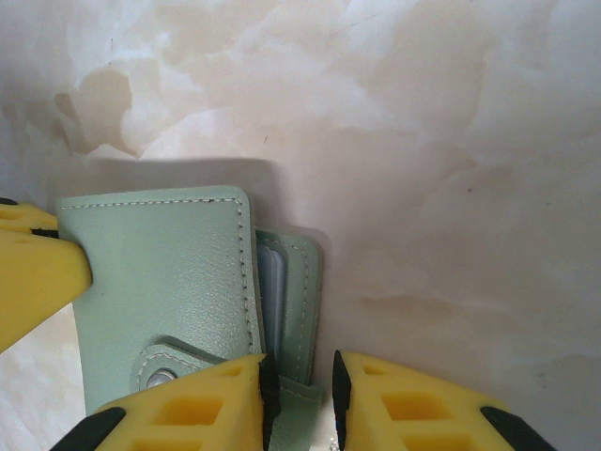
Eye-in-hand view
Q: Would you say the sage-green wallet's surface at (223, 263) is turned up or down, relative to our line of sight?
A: down
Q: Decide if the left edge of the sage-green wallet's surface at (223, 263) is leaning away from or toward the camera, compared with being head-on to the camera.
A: away from the camera
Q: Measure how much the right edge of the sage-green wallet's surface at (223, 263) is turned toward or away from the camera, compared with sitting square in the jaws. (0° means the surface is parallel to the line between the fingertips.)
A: 20° toward the camera
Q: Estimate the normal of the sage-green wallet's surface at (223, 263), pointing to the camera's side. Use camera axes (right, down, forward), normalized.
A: (-0.34, 0.22, -0.91)
